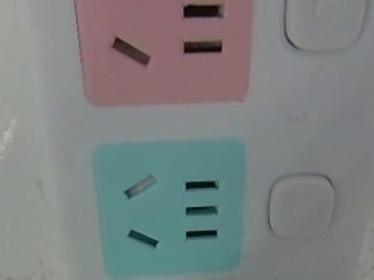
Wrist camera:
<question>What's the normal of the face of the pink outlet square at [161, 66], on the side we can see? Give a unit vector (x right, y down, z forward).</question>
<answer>(0.05, 0.39, -0.92)</answer>
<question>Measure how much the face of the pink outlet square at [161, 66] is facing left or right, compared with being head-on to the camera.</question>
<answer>right by 1 deg</answer>
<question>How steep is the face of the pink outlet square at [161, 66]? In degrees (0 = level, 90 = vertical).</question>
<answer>5 deg</answer>
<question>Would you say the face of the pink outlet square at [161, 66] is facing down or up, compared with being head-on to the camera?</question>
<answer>down</answer>
